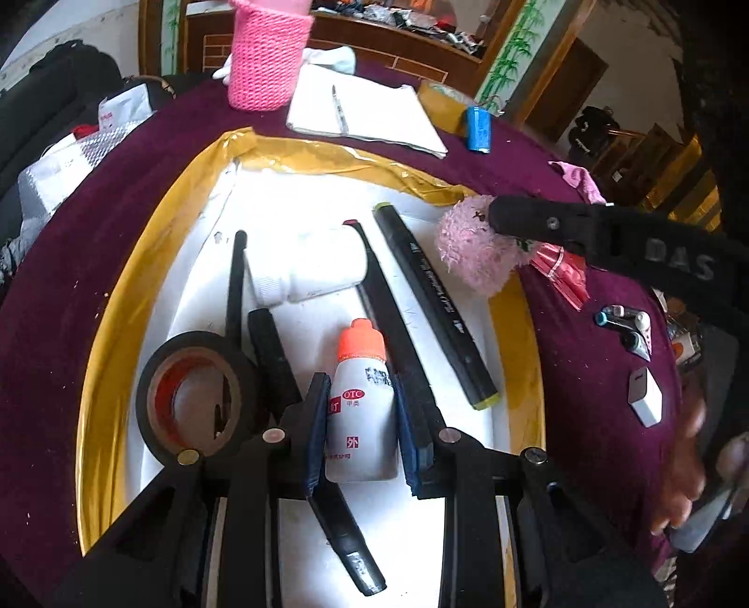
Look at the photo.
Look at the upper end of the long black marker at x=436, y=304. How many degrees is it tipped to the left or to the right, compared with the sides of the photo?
Left by 28 degrees.
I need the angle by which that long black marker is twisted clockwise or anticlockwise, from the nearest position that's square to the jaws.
Anticlockwise by 27 degrees.
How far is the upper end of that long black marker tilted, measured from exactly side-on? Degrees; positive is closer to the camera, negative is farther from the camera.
-19
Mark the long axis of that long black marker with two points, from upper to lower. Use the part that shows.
x=379, y=204 and x=487, y=408
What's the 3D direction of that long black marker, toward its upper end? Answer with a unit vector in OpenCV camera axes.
x=-0.38, y=-0.84, z=0.38
